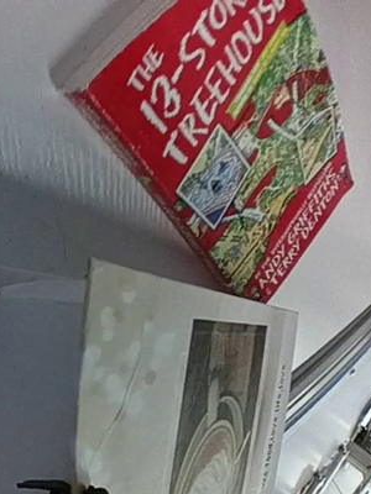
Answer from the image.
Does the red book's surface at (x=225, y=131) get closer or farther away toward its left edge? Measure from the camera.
closer
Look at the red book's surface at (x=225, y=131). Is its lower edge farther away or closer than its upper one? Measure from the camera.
farther away
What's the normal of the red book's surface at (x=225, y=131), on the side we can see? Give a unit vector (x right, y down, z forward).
x=0.68, y=0.38, z=-0.62
